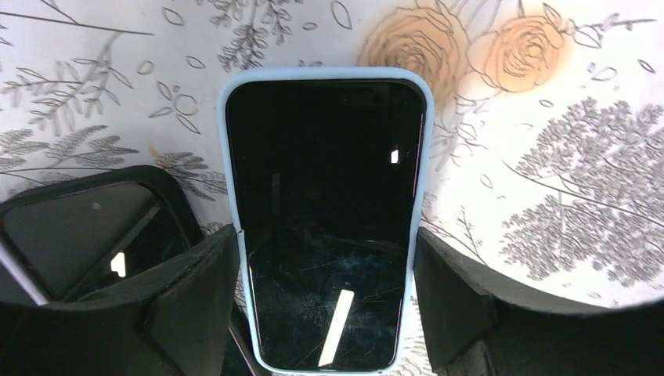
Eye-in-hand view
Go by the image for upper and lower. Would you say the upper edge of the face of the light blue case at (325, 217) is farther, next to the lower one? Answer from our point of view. no
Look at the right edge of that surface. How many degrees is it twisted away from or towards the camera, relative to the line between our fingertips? 0 degrees
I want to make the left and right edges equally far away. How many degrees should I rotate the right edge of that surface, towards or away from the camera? turn it away from the camera by 2 degrees
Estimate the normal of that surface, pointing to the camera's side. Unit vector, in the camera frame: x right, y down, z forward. [-0.01, 0.42, -0.91]
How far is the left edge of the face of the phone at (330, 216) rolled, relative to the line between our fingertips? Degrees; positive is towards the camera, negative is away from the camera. 0
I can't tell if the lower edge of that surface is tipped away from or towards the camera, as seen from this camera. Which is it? away from the camera
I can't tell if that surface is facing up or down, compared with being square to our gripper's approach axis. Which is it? up
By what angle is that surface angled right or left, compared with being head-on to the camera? left by 1 degree
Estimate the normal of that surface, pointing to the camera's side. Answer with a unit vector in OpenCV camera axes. [-0.01, 0.42, -0.91]
